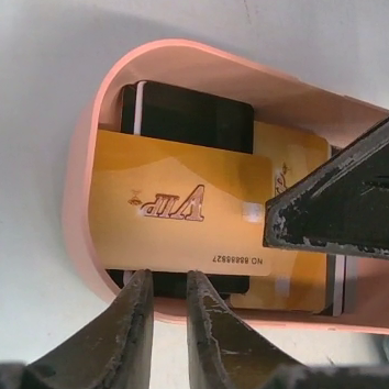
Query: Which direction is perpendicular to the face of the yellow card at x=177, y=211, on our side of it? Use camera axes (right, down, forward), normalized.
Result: x=0.44, y=-0.11, z=-0.89
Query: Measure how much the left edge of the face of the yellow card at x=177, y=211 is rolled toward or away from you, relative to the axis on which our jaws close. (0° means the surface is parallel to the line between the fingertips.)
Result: toward by 24°
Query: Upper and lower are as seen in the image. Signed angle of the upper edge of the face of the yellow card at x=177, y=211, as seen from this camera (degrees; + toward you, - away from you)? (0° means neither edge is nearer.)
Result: -5
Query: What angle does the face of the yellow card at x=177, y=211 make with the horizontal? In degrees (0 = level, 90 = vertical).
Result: 3°
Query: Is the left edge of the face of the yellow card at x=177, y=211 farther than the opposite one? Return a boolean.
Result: false
